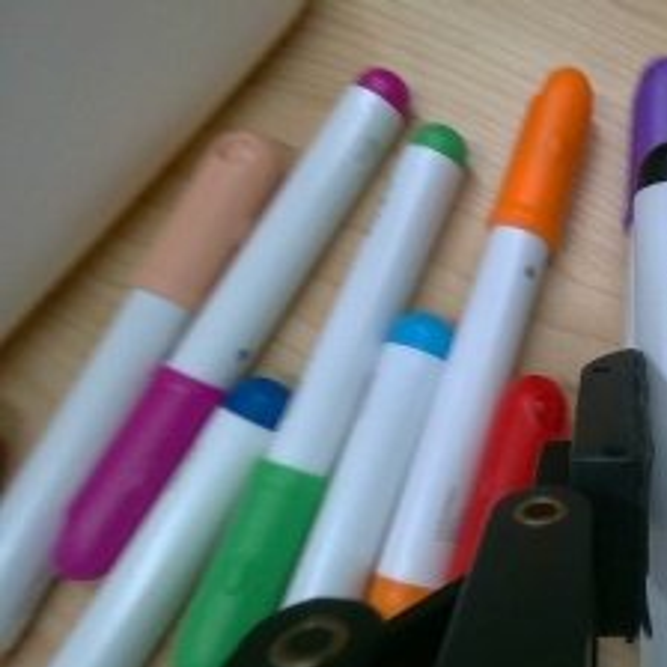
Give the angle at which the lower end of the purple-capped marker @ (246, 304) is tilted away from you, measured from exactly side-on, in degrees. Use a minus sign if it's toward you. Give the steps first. Ends: lower (63, 573); upper (399, 78)
Axis, upper to lower (right, down, forward): x=-0.50, y=0.86, z=-0.09
Result: -4
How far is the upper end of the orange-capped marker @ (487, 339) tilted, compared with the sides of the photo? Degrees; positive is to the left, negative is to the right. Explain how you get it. Ends: upper (577, 70); lower (395, 617)
Result: -18
